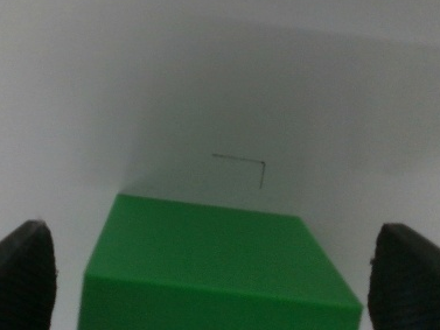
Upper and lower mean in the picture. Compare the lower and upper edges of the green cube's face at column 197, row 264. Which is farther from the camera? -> upper
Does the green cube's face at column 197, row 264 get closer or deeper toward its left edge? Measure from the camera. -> closer
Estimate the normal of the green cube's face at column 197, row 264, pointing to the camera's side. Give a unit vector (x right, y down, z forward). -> (0.18, -0.96, -0.24)
